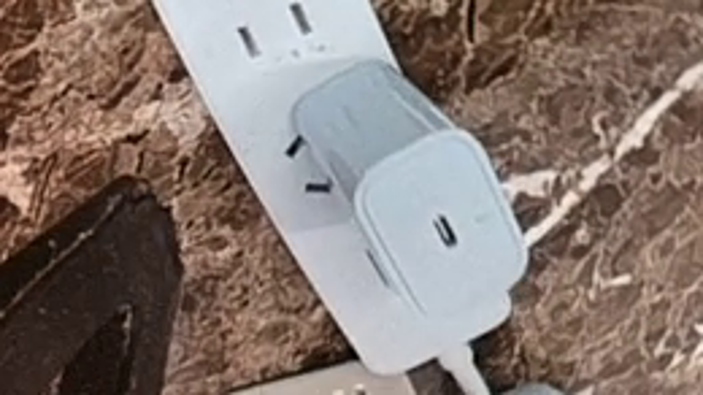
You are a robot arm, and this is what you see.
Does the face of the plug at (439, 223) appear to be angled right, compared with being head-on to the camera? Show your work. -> Normal (right, down, forward): x=0.33, y=0.45, z=-0.83
Result: yes
